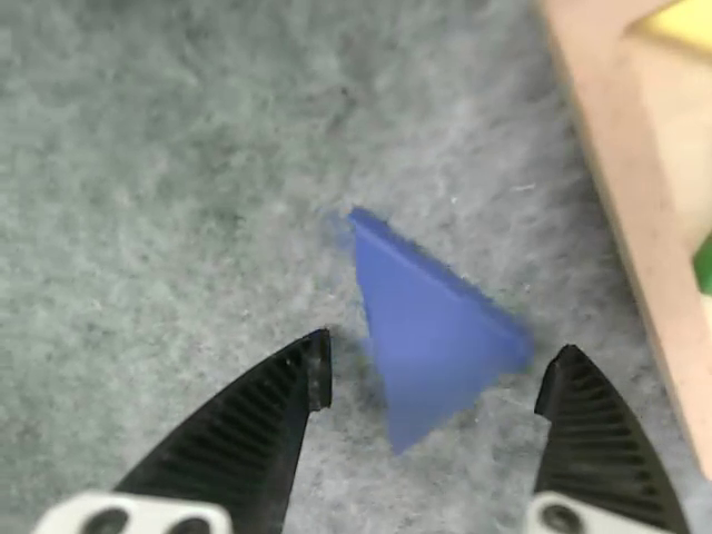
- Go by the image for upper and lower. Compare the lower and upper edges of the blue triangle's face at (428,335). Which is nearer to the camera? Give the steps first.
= Normal (right, down, forward): (-0.08, 0.46, -0.88)
Result: Upper
